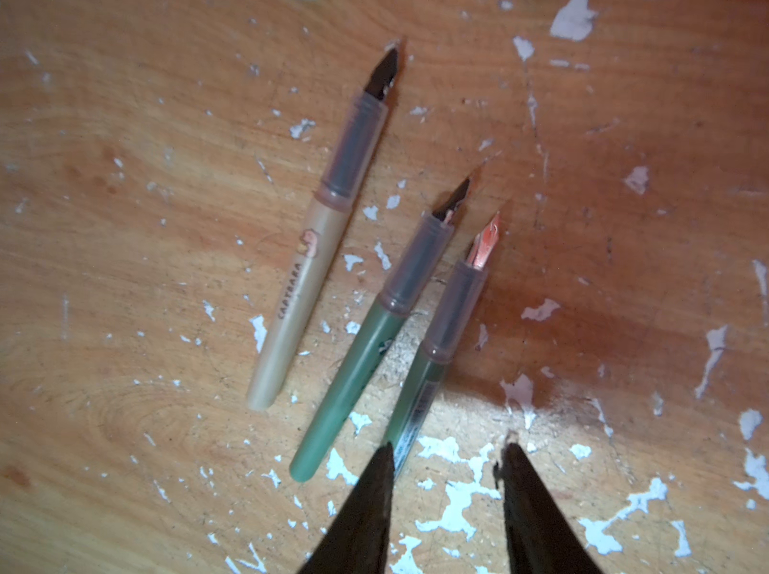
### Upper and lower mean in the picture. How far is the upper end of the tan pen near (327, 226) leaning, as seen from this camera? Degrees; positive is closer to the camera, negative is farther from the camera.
24

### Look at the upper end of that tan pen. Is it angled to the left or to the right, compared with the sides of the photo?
To the right.

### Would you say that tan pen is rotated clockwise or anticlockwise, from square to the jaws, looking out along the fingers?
Clockwise.

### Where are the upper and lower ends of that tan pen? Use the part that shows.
(397, 43) and (256, 410)

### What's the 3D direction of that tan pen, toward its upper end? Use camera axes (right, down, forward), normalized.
x=0.40, y=-0.82, z=-0.40

